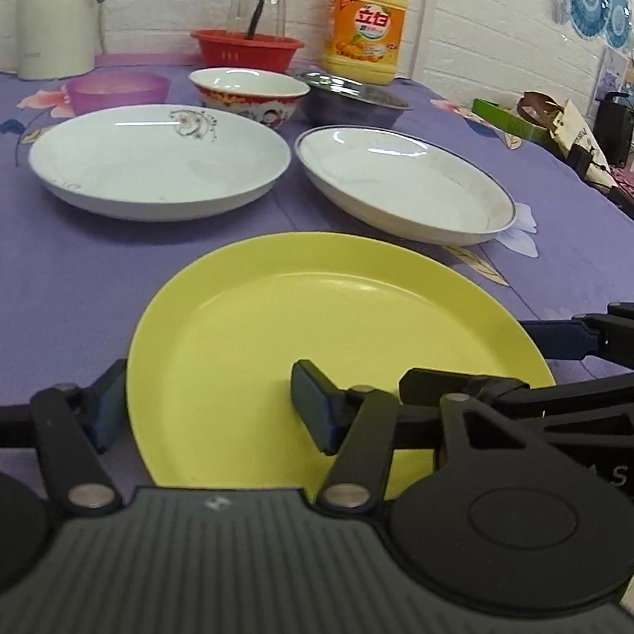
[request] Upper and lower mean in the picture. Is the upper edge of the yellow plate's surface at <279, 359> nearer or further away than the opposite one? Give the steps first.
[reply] Normal (right, down, forward): x=0.24, y=-0.72, z=-0.65
Result: Further away
